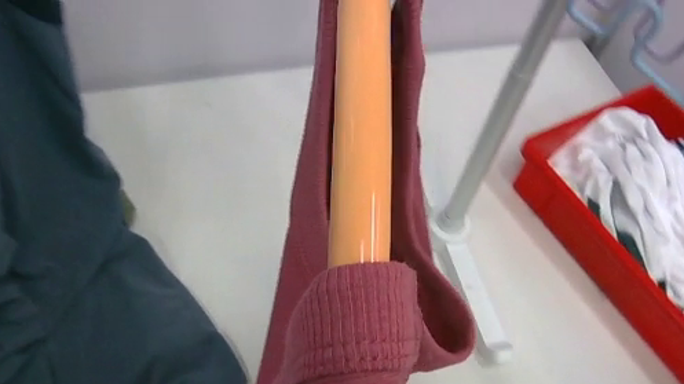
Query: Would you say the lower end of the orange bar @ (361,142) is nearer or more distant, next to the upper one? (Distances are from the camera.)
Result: nearer
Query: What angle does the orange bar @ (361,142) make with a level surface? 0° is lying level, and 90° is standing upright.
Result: 15 degrees
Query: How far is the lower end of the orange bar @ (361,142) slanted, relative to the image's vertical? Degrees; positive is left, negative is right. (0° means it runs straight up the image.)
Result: 2
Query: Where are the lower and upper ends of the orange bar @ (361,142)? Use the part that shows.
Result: (358,266) and (365,0)
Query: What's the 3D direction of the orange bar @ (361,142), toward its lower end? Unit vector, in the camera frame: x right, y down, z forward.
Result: x=-0.04, y=0.91, z=-0.42
